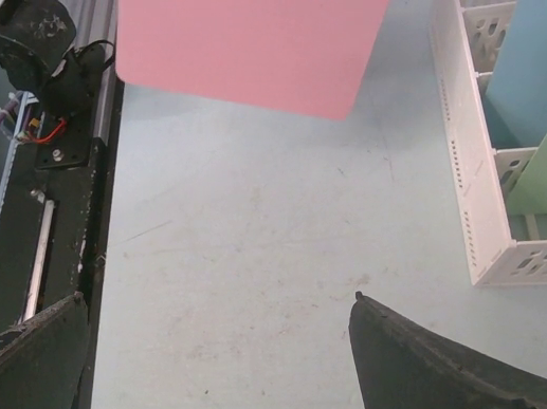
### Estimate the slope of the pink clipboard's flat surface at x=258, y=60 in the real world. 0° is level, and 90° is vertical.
65°

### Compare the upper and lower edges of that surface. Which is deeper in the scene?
The lower edge

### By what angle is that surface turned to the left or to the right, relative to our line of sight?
To the left by 1°

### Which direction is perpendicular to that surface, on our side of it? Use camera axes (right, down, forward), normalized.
[0.00, 0.58, -0.81]

